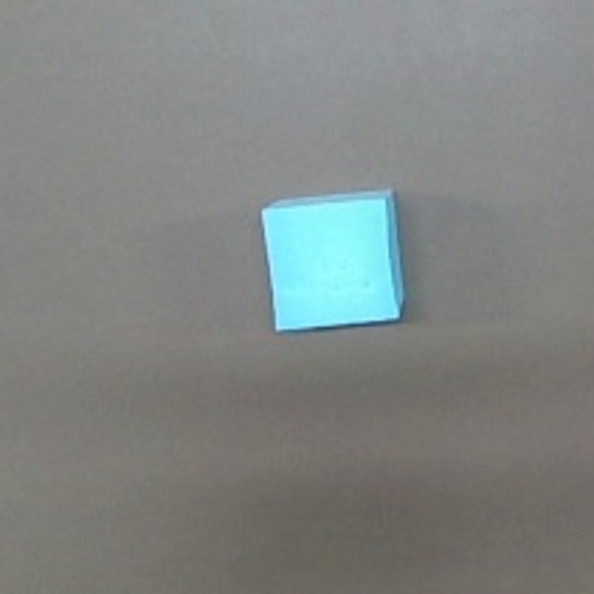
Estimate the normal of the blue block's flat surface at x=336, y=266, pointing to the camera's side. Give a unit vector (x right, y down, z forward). (-0.20, 0.14, -0.97)
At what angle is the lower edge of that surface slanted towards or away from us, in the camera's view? away from us by 6°
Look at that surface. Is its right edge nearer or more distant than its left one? nearer
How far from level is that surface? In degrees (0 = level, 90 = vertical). 5°
